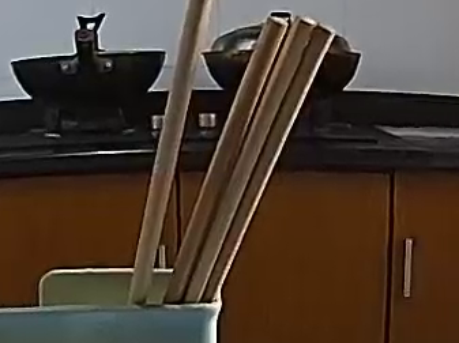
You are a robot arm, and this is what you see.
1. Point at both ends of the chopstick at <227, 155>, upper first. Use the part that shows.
<279, 11> and <176, 300>
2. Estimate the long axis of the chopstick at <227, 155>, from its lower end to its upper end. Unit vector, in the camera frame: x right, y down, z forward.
x=0.31, y=-0.88, z=-0.35
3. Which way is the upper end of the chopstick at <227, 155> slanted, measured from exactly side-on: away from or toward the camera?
Toward the camera
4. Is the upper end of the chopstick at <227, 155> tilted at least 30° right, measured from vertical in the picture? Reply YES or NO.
NO
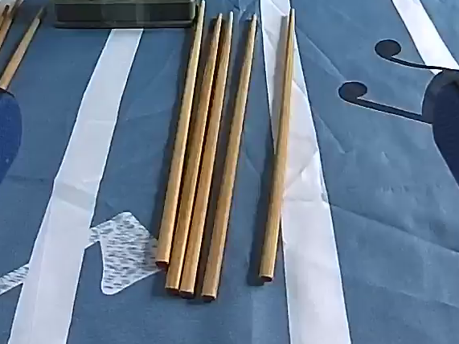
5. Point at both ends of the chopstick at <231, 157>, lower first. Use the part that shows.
<208, 298> and <253, 14>
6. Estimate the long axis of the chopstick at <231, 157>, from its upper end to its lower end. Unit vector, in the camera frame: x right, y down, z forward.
x=-0.12, y=0.75, z=-0.65
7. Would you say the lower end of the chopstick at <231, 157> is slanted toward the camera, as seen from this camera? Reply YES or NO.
YES
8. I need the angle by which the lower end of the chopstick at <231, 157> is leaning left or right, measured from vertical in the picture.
9° left
